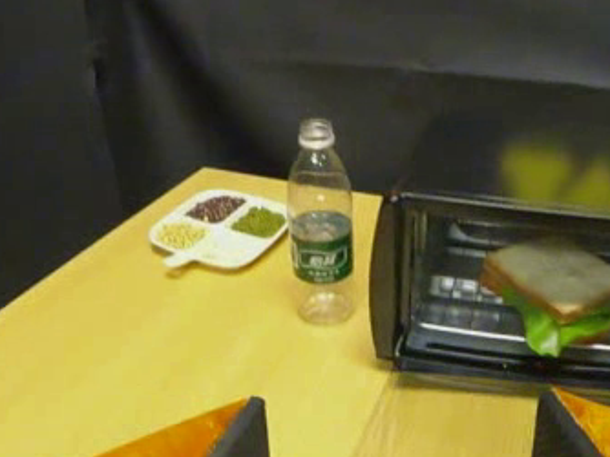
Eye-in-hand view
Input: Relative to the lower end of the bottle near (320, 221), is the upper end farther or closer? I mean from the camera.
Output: Closer
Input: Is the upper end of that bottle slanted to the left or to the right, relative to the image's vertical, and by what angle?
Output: 3 degrees left
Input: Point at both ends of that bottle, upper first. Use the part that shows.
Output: (315, 119) and (328, 323)
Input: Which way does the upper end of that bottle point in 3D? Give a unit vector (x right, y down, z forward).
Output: (-0.06, -0.93, -0.36)
